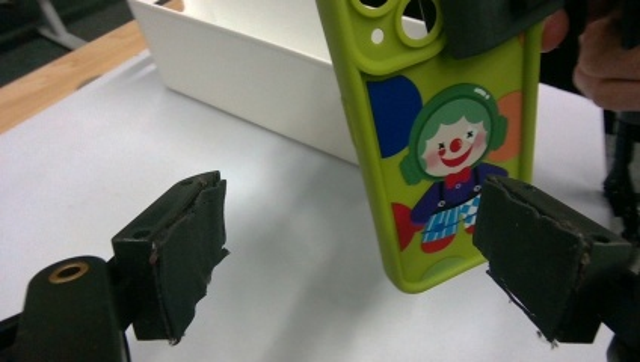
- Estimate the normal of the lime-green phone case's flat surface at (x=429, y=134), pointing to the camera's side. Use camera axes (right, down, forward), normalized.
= [0.30, 0.46, -0.84]
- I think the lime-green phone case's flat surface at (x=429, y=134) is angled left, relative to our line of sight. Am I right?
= nope
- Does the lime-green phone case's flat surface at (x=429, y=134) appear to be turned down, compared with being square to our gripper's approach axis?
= yep
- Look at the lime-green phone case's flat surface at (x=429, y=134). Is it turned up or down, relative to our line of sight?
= down
